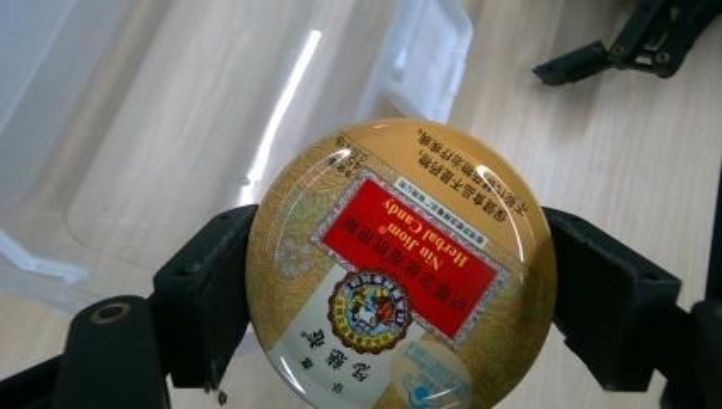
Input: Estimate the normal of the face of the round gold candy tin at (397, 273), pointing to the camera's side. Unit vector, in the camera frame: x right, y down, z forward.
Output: (-0.01, -0.06, -1.00)
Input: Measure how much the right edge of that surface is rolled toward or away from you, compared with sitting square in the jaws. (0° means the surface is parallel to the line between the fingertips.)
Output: toward by 1°
